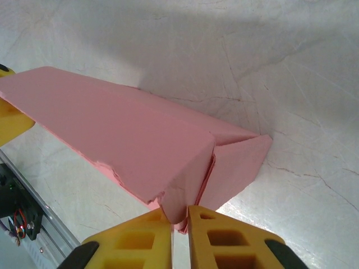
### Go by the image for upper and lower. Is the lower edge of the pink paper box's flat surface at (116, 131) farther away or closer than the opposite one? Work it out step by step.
Normal (right, down, forward): [-0.02, -0.81, -0.59]
Result: closer

